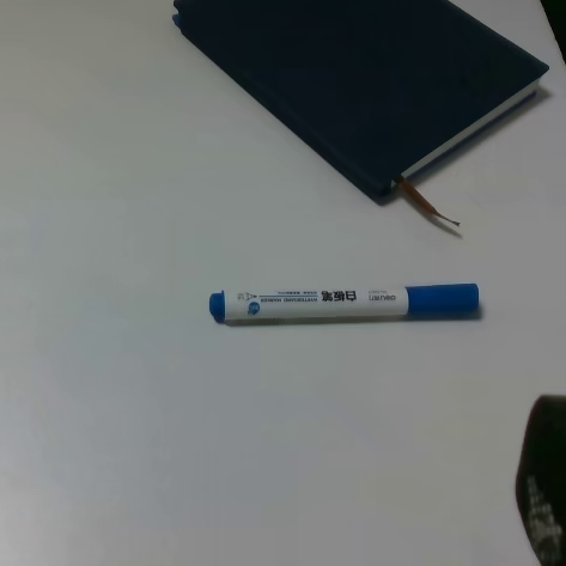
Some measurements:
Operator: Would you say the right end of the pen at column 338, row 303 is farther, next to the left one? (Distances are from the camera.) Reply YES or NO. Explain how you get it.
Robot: Ends: right column 478, row 298; left column 209, row 309
Axis, left to right (right, down, forward): [0.98, -0.04, 0.18]
Result: YES
